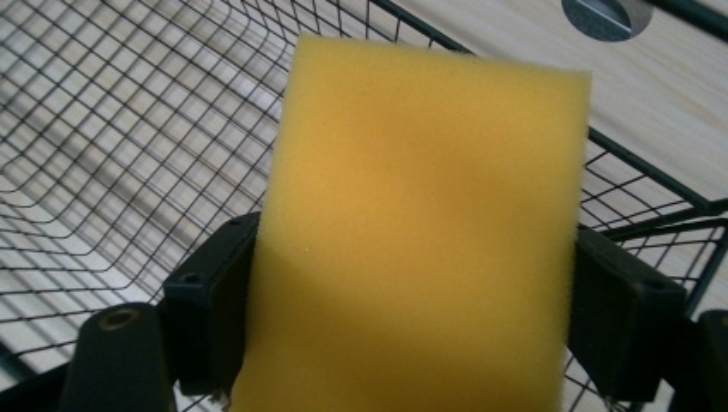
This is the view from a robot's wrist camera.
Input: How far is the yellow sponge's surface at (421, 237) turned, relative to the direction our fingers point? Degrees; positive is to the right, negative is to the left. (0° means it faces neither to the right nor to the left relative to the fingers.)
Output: -3
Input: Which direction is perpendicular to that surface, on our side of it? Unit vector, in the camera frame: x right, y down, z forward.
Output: x=-0.03, y=-0.06, z=-1.00
